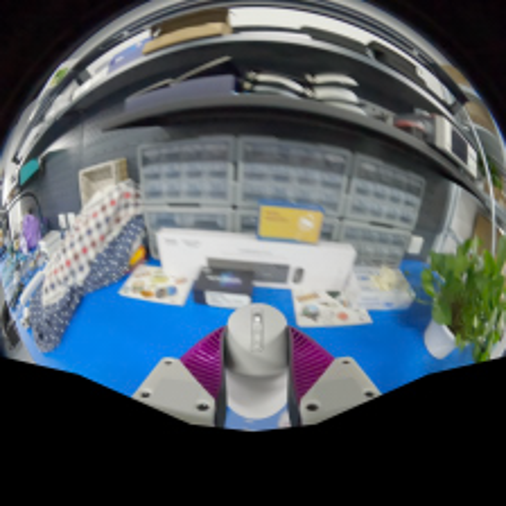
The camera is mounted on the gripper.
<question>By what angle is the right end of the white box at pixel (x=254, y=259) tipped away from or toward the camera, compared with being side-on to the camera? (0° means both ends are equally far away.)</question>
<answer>1° toward</answer>
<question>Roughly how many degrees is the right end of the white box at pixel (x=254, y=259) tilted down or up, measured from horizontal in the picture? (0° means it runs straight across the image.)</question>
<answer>7° down</answer>
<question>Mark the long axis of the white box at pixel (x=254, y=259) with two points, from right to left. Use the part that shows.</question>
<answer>(x=353, y=270) and (x=155, y=246)</answer>
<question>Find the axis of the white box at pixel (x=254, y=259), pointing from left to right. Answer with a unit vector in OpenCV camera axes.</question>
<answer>[0.99, 0.12, -0.02]</answer>
